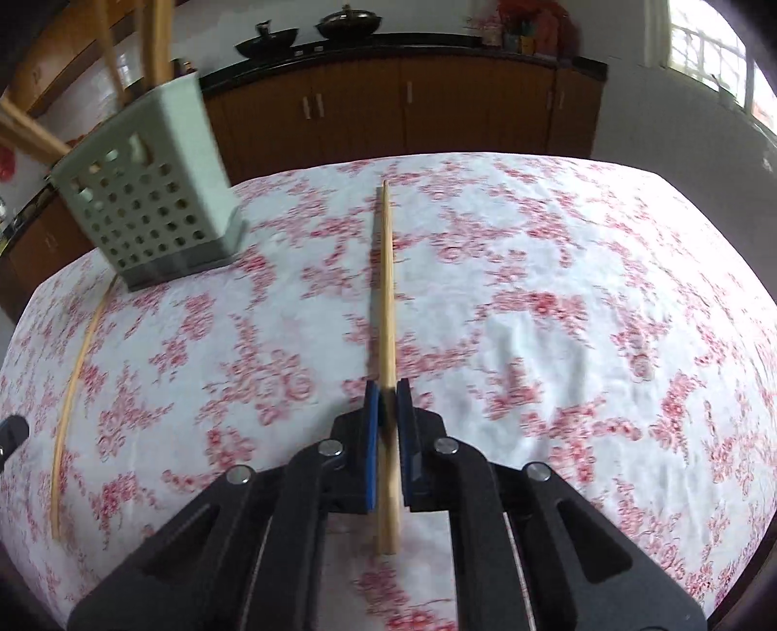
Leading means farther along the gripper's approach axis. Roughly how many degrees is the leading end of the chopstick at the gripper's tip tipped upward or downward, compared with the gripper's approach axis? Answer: upward by 37 degrees
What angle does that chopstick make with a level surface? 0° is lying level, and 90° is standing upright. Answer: 0 degrees
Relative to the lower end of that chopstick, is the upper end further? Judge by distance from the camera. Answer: yes
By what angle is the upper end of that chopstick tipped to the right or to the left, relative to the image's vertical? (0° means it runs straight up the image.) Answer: to the left by 1 degree
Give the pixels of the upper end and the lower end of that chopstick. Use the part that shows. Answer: (386, 180) and (389, 554)
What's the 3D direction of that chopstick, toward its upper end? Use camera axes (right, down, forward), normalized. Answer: x=-0.01, y=-0.78, z=0.62
